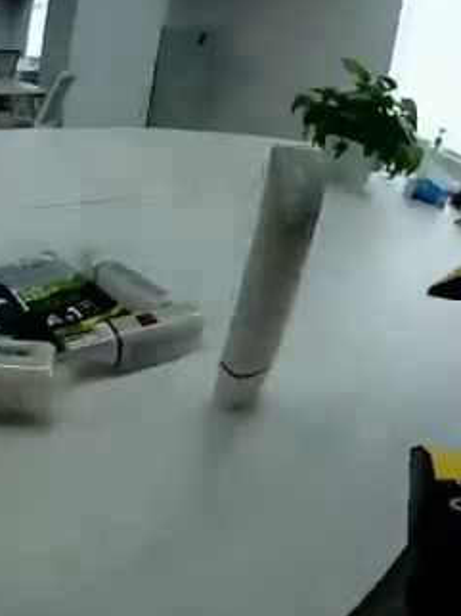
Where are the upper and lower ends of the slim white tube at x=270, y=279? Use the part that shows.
x=300, y=146 and x=233, y=409

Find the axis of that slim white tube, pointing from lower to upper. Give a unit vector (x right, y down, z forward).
(0.18, -0.83, -0.53)

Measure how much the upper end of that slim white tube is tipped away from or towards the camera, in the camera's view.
towards by 30 degrees

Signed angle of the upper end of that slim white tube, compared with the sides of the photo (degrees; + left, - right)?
-14

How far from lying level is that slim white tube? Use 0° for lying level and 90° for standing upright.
88 degrees

